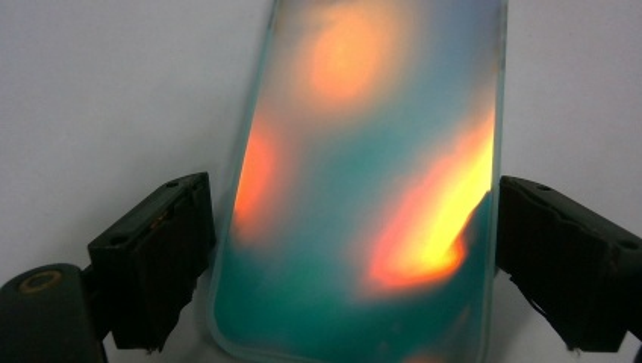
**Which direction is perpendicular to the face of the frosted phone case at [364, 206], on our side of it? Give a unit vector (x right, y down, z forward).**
x=-0.03, y=-0.22, z=-0.97

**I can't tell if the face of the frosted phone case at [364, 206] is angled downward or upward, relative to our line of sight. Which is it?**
up

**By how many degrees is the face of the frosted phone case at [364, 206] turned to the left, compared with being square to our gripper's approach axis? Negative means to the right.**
2

